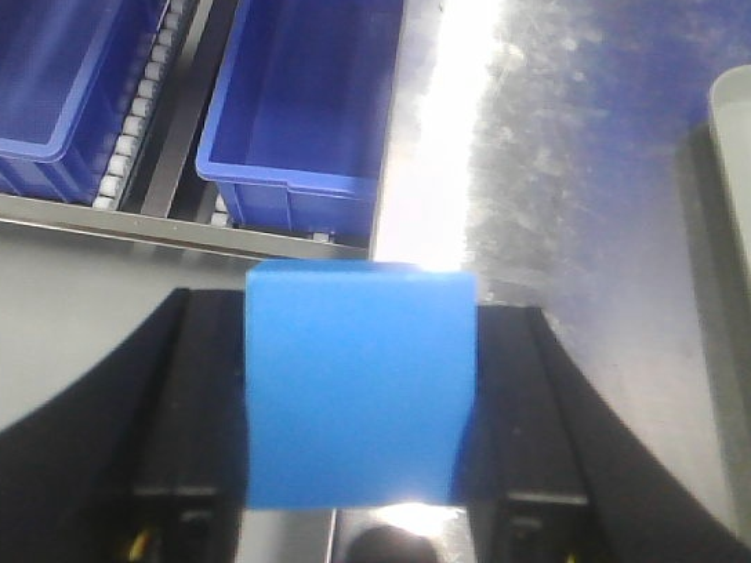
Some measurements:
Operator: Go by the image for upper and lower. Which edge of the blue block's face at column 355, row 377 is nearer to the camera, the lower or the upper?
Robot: upper
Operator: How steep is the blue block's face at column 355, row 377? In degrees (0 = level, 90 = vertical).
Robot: 40 degrees
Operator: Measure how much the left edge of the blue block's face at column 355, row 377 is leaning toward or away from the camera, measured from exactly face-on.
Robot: toward by 4 degrees
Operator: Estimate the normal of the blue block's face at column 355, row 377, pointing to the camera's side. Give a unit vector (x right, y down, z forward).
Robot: x=0.09, y=0.21, z=-0.97
